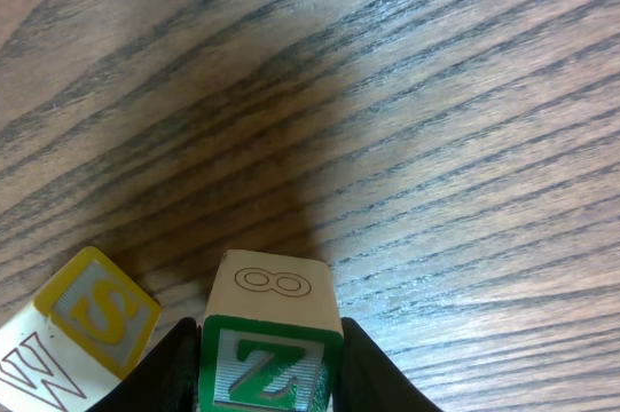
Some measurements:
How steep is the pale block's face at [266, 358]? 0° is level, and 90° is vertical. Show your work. Normal (right, down, forward): [0.06, 0.21, -0.98]
Up: [0.06, 0.34, -0.94]
Result: 8°
